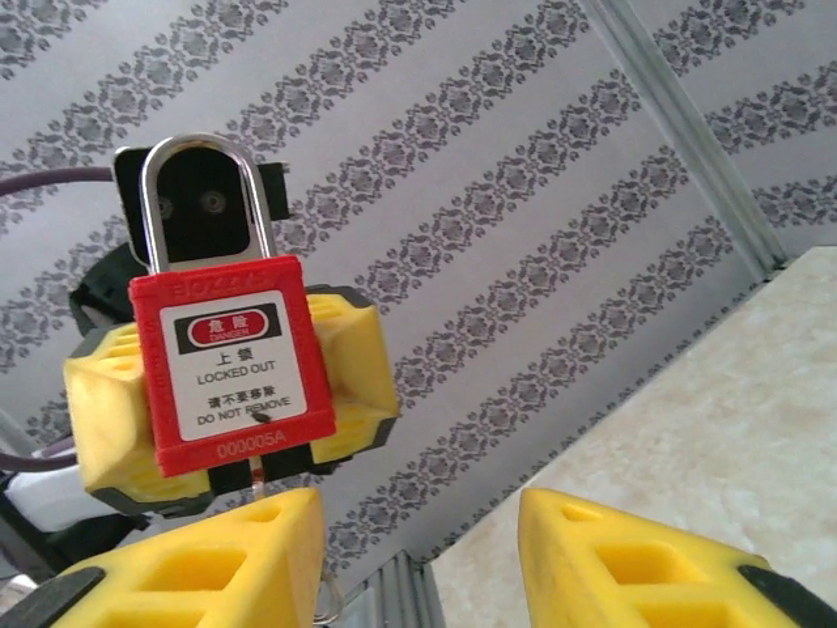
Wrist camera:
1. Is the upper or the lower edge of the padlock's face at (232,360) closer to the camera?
the lower edge
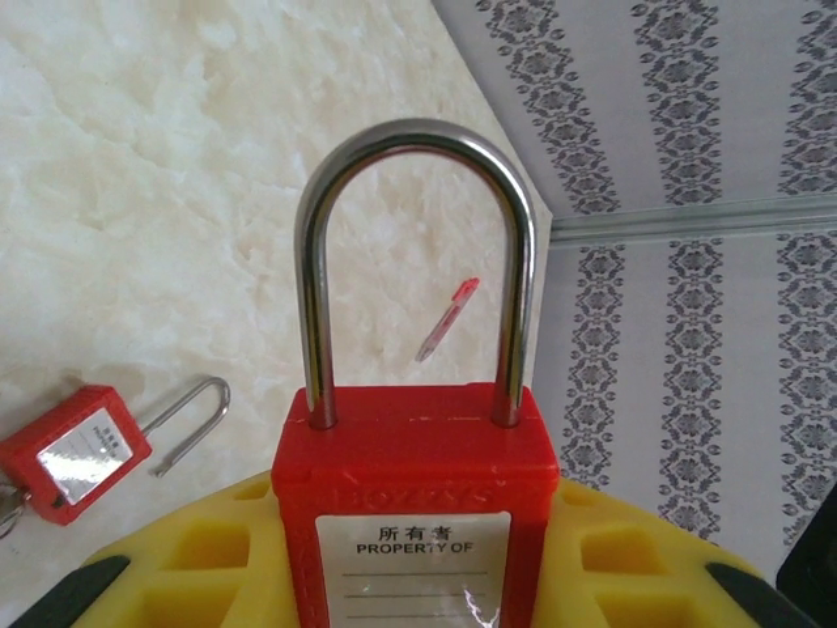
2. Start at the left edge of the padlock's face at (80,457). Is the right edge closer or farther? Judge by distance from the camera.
farther
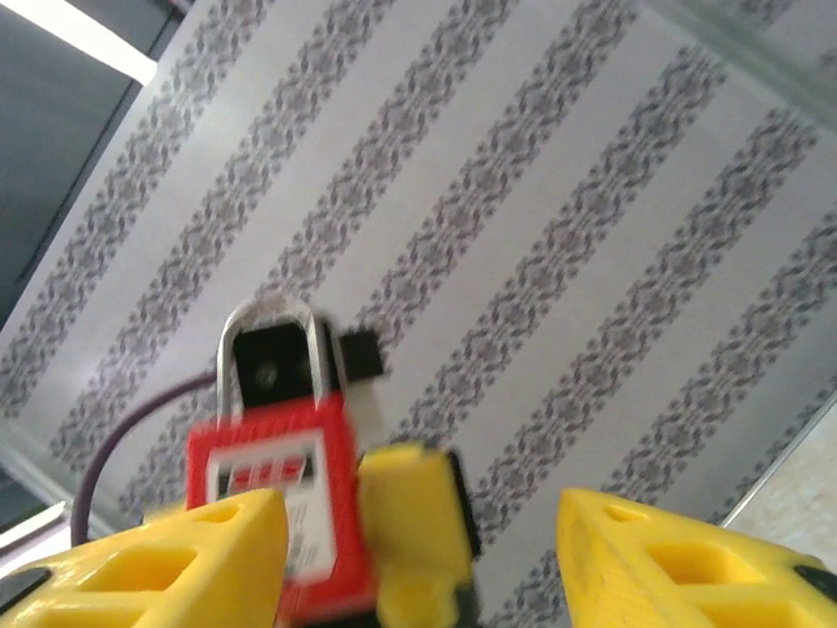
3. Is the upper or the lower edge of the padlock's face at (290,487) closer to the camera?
the lower edge
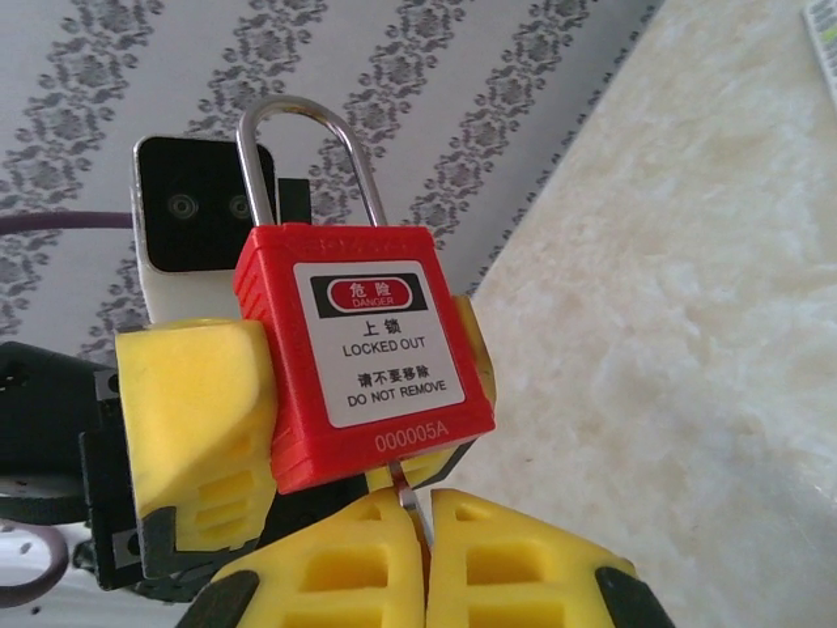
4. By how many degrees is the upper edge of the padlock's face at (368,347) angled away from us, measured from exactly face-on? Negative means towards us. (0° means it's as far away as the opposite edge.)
20
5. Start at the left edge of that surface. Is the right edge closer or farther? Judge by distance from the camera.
farther
